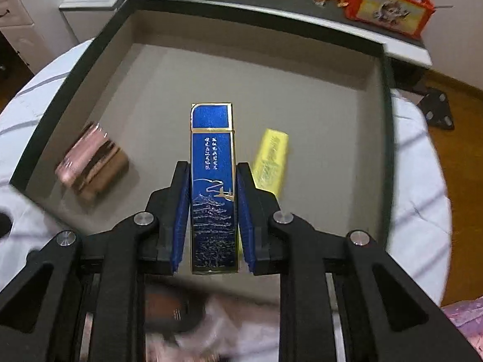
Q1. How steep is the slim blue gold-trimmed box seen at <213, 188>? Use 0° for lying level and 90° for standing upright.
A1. 5°

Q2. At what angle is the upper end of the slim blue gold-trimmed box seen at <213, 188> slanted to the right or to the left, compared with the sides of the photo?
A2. Left by 3°

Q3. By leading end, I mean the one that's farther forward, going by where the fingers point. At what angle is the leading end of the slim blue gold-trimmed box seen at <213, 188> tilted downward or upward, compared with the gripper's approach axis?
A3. Up by 49°

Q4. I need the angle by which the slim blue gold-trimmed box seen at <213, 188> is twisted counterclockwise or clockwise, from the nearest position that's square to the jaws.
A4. CCW by 4°

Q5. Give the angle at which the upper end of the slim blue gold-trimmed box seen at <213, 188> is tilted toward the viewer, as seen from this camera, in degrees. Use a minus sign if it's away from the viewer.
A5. -9

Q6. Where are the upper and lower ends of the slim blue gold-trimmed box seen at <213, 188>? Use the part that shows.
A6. <208, 102> and <217, 274>

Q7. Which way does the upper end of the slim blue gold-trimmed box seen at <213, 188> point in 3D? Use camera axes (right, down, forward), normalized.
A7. (-0.09, -0.98, 0.16)

